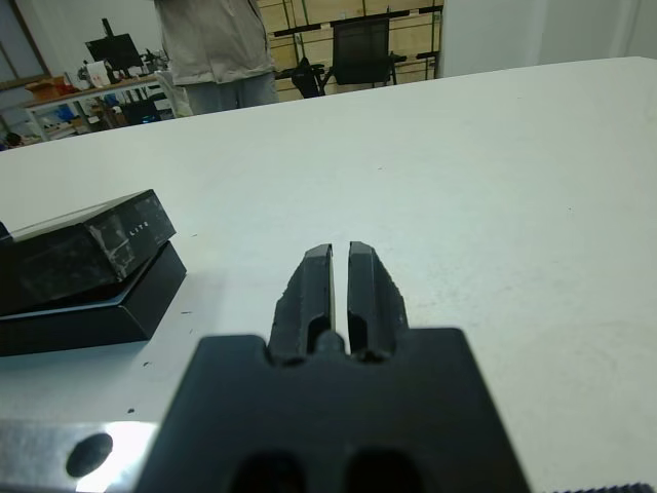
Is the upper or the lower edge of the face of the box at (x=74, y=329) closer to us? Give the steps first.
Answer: Normal (right, down, forward): x=0.01, y=0.51, z=-0.86
Result: The upper edge
